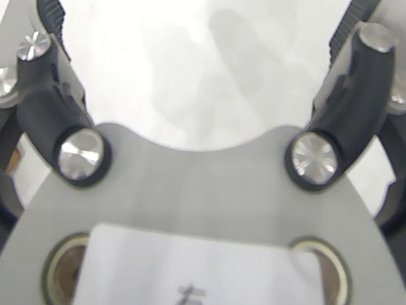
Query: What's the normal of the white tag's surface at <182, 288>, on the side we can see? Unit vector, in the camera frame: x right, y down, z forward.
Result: (0.02, -0.25, -0.97)
